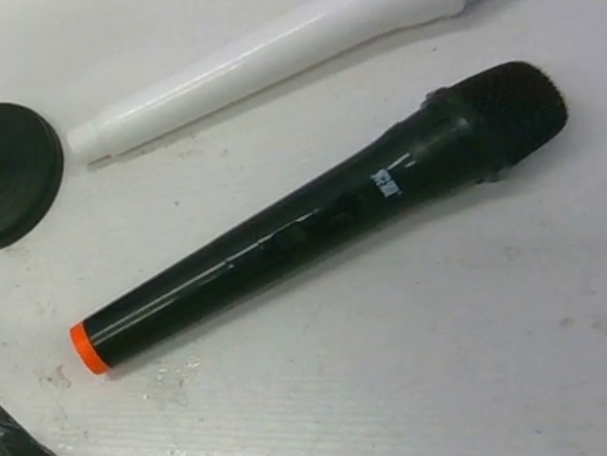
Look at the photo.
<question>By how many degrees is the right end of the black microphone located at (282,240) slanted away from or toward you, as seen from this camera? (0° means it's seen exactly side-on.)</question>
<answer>toward me by 1 degree</answer>
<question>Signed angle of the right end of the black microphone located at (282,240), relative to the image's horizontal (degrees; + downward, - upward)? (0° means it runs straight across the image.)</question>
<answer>-29</answer>
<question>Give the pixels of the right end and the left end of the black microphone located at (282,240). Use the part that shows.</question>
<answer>(556,88) and (78,353)</answer>
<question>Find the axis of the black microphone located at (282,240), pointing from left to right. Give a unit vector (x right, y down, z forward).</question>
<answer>[0.86, -0.52, 0.01]</answer>
